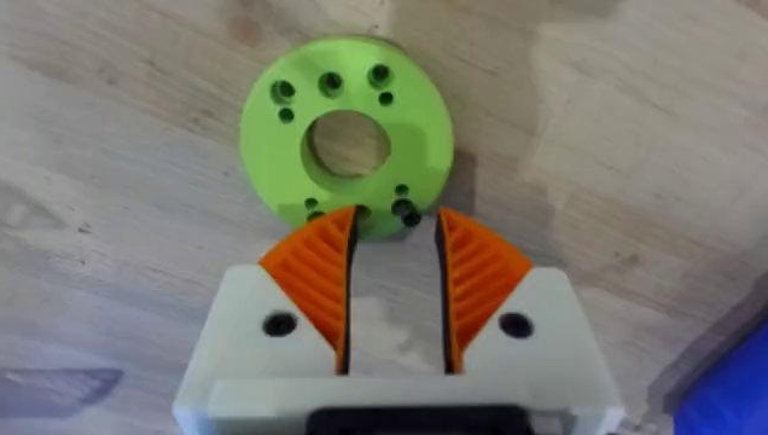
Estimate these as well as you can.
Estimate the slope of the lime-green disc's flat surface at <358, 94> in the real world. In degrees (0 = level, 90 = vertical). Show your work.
Normal (right, down, forward): (0.01, 0.47, -0.88)
Up: (-0.01, 0.46, -0.89)
Result: 1°

